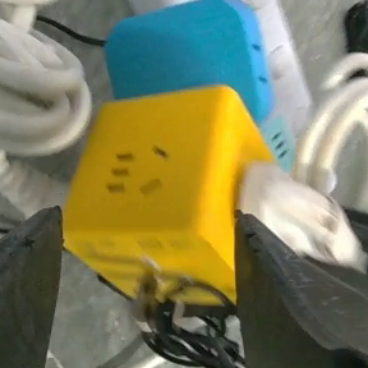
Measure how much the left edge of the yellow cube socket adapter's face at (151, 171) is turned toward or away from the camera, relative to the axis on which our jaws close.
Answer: 21 degrees away.
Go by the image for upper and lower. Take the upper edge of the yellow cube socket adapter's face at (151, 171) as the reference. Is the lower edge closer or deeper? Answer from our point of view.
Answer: Closer.
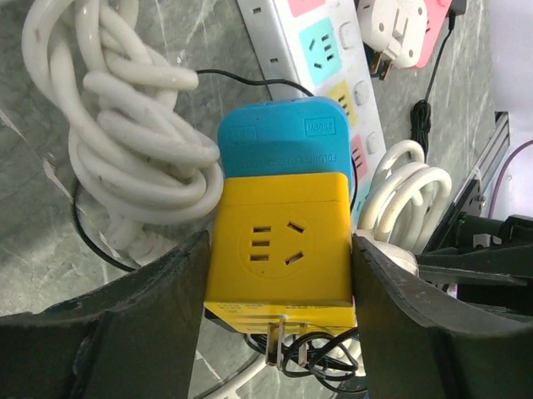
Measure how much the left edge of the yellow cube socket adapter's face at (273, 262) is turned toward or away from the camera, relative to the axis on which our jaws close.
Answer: 3 degrees away.
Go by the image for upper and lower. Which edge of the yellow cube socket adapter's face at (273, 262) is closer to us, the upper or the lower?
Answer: Lower.
